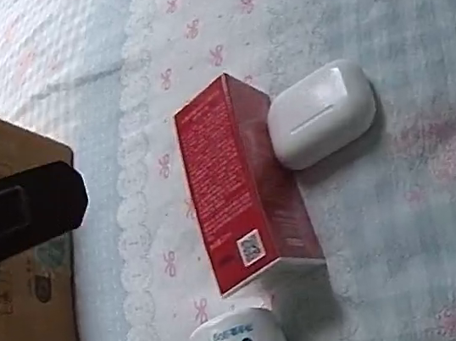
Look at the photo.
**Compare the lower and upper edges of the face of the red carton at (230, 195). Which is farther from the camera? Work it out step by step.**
Normal (right, down, forward): (-0.66, -0.18, -0.73)
Result: the upper edge

